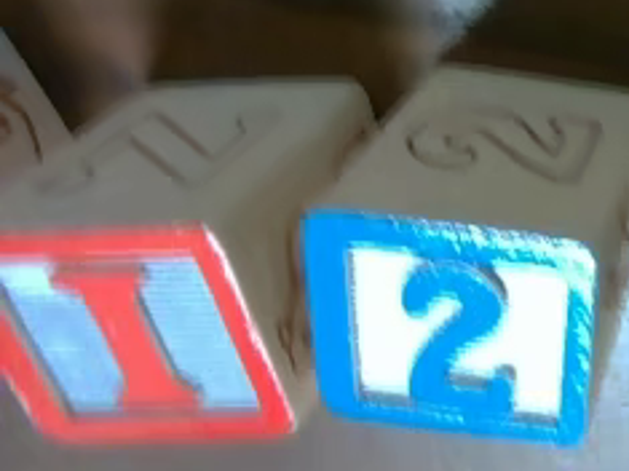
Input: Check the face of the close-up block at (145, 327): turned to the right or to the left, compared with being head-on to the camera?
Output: left
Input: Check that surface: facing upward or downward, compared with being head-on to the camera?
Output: down
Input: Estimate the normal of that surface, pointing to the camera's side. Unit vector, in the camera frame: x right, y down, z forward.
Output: x=-0.43, y=0.58, z=-0.69
